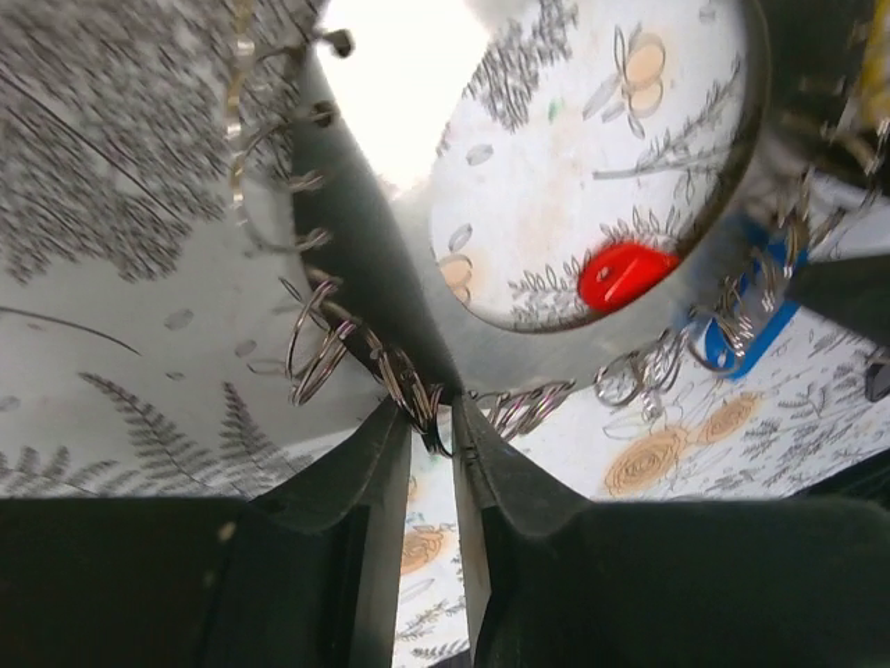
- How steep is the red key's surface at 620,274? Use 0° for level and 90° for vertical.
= 2 degrees
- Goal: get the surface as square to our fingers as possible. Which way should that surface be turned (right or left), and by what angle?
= turn it left by 20 degrees
